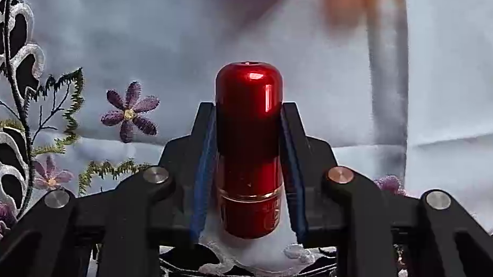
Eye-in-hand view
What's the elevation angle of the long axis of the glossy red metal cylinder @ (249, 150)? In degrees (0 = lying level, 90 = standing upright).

12°

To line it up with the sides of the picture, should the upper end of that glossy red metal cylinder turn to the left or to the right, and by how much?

turn it left by 1°

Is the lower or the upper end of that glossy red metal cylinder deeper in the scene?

lower

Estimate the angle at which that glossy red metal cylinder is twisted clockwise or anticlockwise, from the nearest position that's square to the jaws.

0°

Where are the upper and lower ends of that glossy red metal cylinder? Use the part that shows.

(250, 62) and (247, 238)

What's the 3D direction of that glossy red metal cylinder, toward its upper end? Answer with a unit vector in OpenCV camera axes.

x=0.01, y=-0.93, z=-0.37

